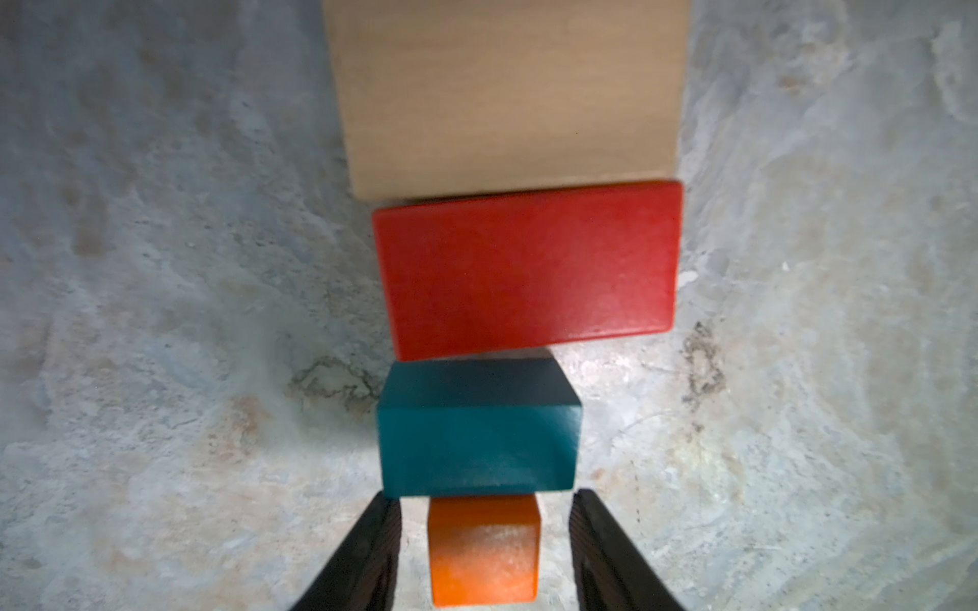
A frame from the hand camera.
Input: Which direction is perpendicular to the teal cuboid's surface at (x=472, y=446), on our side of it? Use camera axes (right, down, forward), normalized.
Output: (0.06, 0.24, -0.97)
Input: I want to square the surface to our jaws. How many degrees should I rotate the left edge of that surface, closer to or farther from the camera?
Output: turn it farther from the camera by 3 degrees
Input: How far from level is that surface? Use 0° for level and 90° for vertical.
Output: 4 degrees
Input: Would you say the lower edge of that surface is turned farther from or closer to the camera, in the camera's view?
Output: farther
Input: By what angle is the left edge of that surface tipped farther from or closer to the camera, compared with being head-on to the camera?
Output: closer by 1 degree
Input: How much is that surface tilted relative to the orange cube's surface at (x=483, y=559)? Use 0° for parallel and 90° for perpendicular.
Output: 3 degrees
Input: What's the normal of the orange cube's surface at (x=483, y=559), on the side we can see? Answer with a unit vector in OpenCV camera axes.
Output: (0.07, 0.29, -0.96)
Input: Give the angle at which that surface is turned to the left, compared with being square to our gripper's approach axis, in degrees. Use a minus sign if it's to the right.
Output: -3
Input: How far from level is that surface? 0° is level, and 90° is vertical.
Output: 1 degree
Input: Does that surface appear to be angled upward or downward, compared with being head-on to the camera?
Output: down
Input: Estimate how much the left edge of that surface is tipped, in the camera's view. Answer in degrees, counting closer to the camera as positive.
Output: 5
